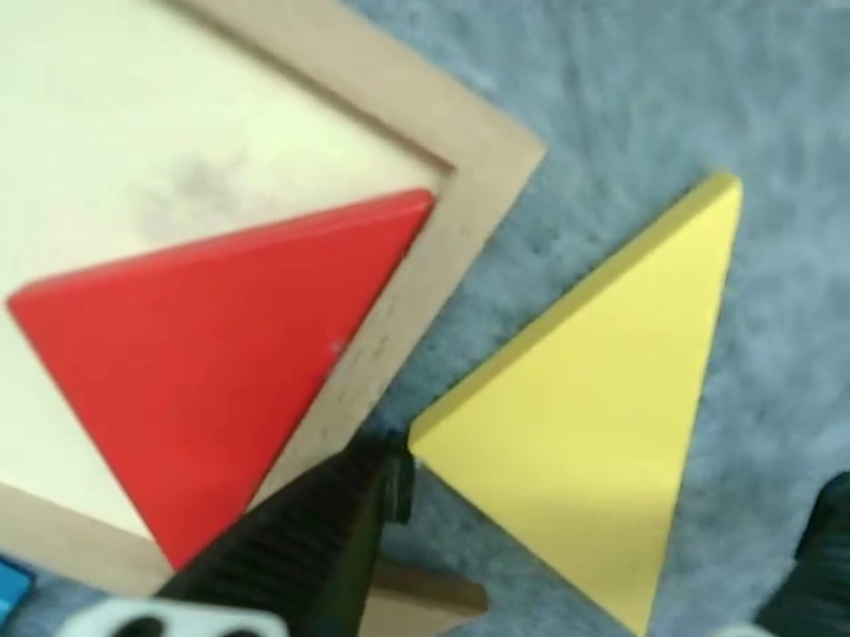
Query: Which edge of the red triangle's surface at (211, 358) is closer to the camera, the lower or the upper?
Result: Upper.
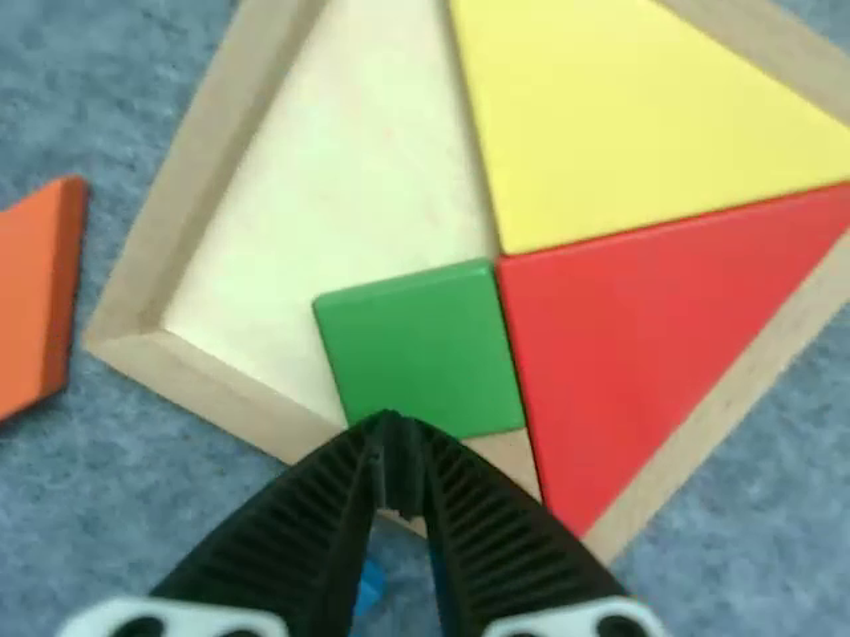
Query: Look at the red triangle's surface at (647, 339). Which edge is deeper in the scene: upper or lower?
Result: Lower.
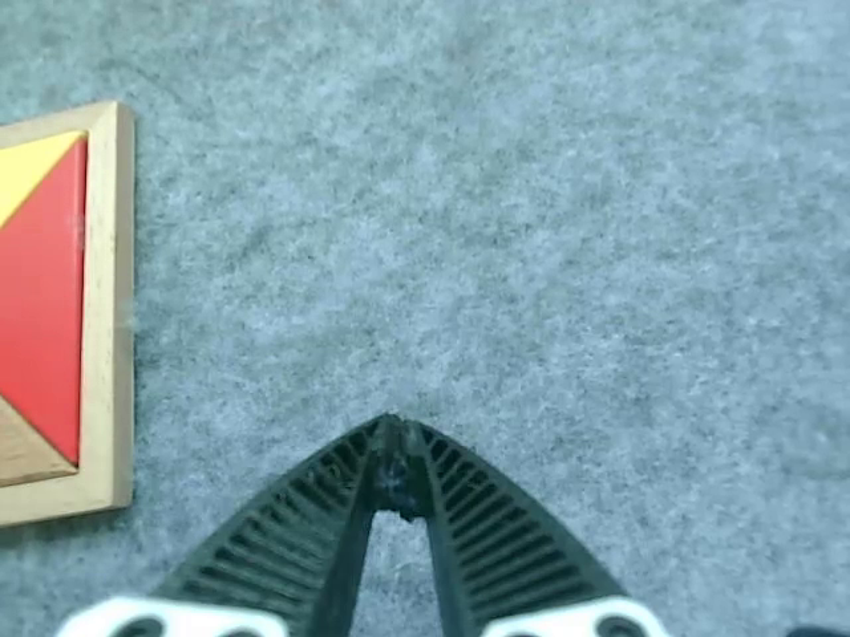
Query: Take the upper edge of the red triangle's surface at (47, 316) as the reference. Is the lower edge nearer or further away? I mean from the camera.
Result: Nearer.
